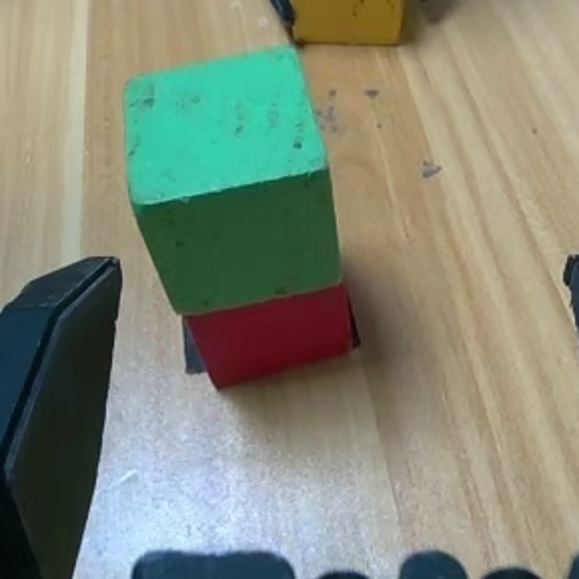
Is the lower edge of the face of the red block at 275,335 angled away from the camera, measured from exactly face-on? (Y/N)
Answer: Y
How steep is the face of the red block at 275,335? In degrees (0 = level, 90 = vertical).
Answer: 90°
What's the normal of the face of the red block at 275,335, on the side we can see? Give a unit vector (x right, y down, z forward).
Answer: x=0.25, y=0.77, z=-0.58
